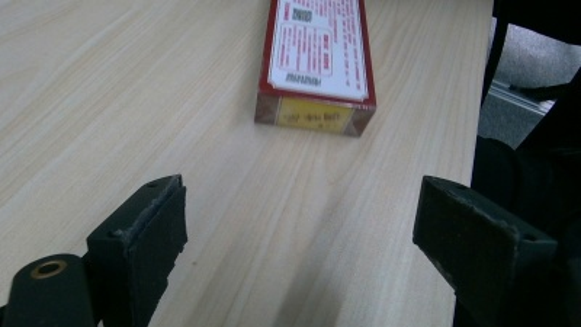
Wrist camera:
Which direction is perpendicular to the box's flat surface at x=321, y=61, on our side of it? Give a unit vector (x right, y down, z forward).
x=0.16, y=-0.52, z=-0.84

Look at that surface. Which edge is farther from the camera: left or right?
The right edge

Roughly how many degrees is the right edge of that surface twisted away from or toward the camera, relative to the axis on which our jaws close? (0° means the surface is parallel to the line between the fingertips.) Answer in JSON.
{"direction": "away", "degrees": 6}

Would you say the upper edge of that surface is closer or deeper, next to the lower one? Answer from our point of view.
Deeper

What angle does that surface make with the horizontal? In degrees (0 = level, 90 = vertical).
1 degree

